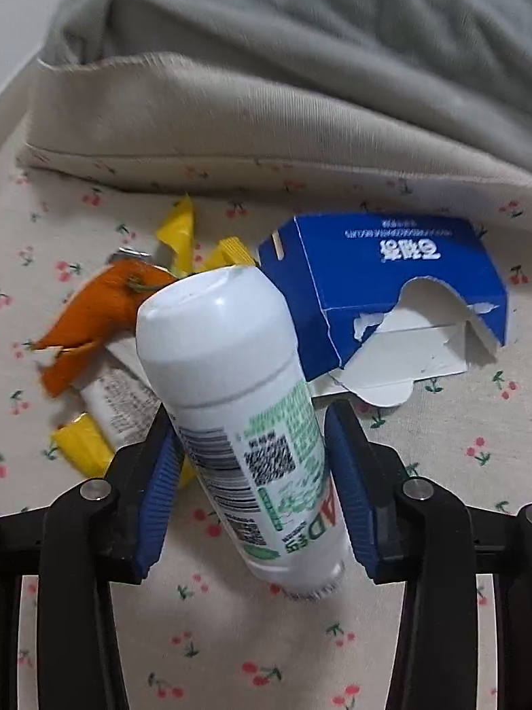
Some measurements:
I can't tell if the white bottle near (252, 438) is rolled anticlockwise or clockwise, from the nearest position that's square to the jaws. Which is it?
anticlockwise
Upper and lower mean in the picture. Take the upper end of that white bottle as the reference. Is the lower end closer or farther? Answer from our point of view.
farther
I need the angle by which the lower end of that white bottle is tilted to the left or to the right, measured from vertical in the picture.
22° to the right
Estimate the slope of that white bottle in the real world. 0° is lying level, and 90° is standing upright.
43°
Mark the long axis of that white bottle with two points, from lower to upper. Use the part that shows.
(318, 597) and (191, 275)
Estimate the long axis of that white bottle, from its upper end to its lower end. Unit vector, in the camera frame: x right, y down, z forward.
[0.27, 0.85, 0.46]
